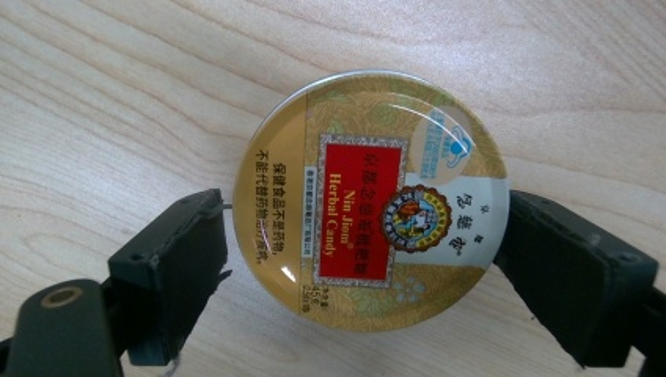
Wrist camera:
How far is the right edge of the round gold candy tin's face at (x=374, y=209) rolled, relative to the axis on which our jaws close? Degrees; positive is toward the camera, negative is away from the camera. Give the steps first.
Normal (right, down, forward): [-0.01, 0.31, -0.95]
Line between the fingertips: [1.00, 0.01, 0.01]
Result: 1
